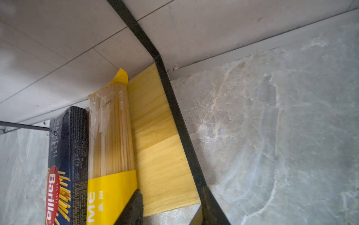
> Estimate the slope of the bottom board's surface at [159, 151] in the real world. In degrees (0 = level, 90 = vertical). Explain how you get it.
Normal (right, down, forward): (-0.36, -0.26, -0.90)
Up: (-0.38, -0.26, -0.89)
Result: 2°.
